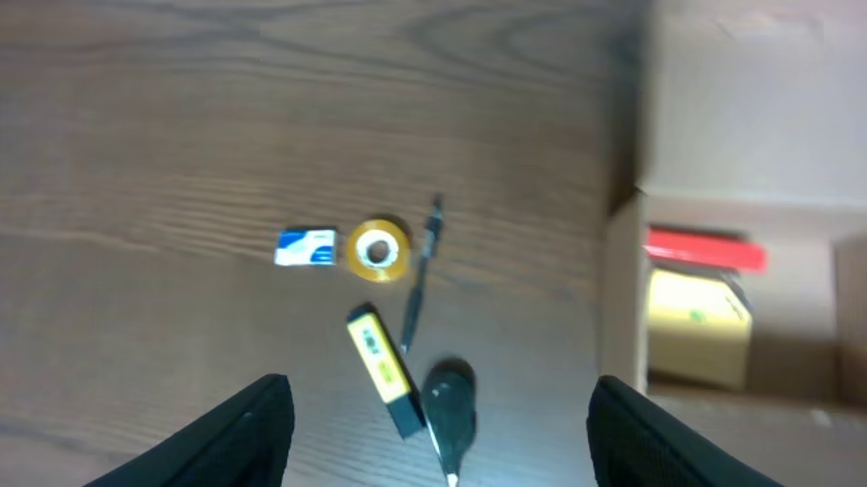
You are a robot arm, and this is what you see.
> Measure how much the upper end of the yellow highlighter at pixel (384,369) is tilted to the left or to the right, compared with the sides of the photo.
28° left
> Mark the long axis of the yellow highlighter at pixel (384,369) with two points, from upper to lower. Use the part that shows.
(353,310) and (417,430)
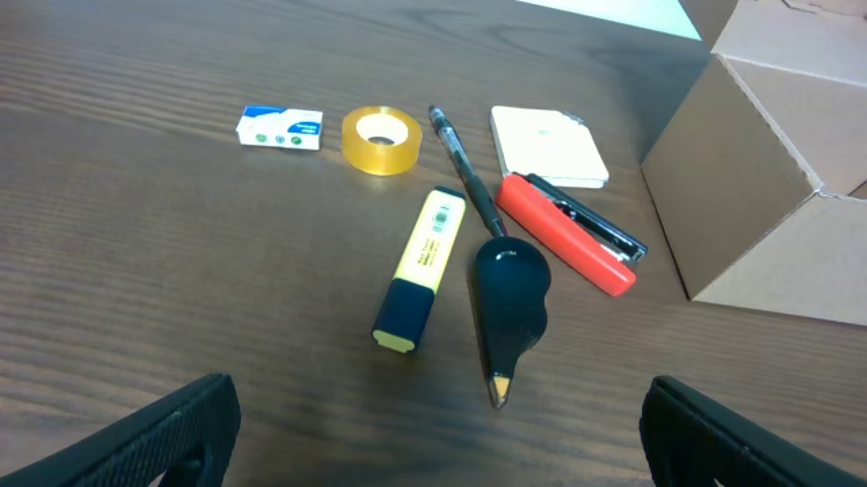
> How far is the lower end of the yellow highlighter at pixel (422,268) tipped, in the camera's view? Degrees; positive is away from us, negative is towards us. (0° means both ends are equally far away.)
-38
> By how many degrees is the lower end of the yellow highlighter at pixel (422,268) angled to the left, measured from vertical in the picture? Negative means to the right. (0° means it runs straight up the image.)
20
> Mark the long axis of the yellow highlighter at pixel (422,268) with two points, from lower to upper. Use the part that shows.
(392,348) and (451,189)
